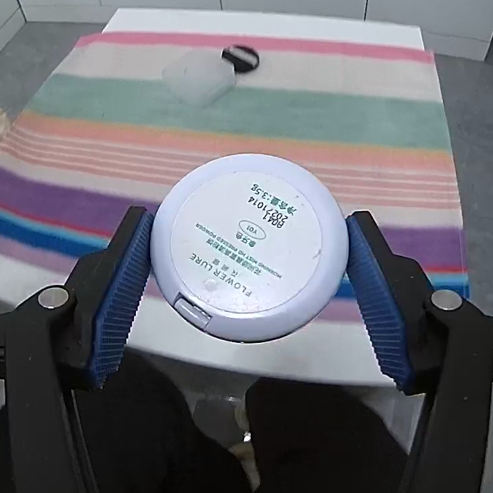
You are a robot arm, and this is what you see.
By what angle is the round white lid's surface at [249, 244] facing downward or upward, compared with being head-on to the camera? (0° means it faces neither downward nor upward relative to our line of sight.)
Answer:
18° upward
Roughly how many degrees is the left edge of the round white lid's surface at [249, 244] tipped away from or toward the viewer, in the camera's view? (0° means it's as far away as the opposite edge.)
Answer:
1° away from the viewer
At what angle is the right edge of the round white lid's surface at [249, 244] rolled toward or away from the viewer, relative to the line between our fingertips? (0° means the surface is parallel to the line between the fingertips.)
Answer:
2° toward the viewer
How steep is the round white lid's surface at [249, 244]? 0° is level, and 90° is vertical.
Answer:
7°
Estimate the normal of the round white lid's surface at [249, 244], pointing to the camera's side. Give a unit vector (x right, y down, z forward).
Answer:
x=-0.03, y=-0.30, z=-0.95
